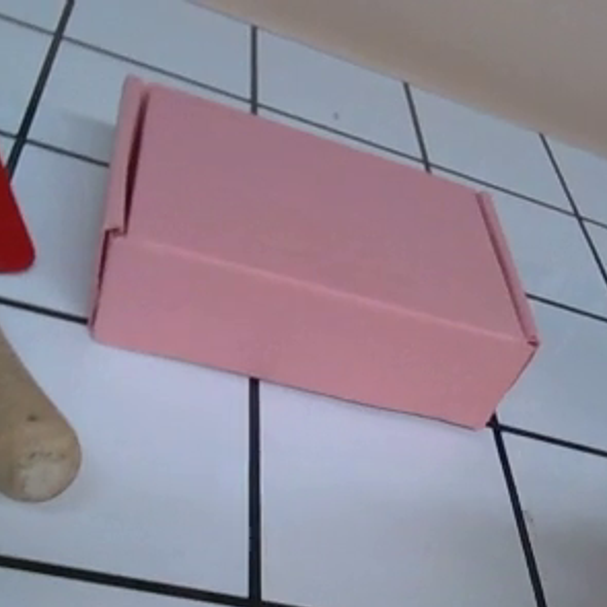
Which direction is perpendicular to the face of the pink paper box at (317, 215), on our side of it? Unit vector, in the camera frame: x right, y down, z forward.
(0.35, -0.74, -0.57)
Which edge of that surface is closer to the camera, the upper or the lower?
The lower edge.
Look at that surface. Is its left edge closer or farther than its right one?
Closer.
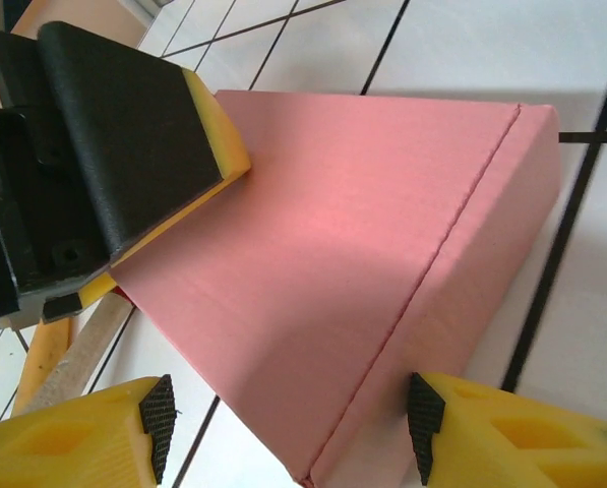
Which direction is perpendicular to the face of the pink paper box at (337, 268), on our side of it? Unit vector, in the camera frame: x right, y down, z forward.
(-0.54, -0.44, -0.72)
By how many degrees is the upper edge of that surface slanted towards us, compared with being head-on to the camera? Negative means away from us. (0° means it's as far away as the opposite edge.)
-26
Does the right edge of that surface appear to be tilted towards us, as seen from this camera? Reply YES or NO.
YES
